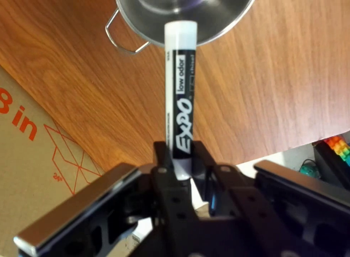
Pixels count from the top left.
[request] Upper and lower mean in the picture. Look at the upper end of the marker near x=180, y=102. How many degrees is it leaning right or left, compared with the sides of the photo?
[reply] 0 degrees
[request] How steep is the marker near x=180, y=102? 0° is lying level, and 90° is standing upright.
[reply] 30 degrees
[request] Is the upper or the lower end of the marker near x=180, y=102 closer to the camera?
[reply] upper
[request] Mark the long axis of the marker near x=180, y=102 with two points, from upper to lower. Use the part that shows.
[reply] x=180, y=20 and x=179, y=180
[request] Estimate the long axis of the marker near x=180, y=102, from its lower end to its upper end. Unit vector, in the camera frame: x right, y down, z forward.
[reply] x=0.00, y=-0.97, z=-0.22
